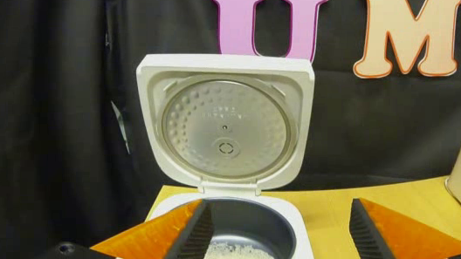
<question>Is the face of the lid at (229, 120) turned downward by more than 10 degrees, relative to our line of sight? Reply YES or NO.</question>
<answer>YES</answer>
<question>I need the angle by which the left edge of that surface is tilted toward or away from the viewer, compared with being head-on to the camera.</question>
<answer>6 degrees away</answer>
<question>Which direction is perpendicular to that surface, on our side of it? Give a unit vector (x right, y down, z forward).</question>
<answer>x=-0.09, y=0.57, z=-0.81</answer>
